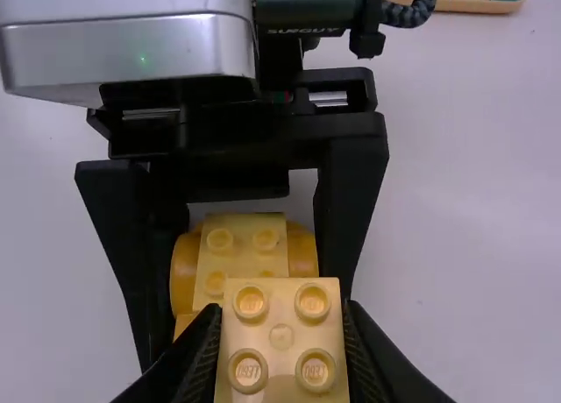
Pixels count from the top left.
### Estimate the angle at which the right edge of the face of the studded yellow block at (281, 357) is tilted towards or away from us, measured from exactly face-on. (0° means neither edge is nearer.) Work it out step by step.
Normal (right, down, forward): x=-0.03, y=-0.50, z=-0.87
Result: towards by 2°

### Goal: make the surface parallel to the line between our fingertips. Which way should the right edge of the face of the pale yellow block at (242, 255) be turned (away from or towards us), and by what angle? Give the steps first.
Normal (right, down, forward): x=0.03, y=-0.56, z=-0.83
Line between the fingertips: x=1.00, y=-0.01, z=-0.01
Result: turn it towards us by 3°

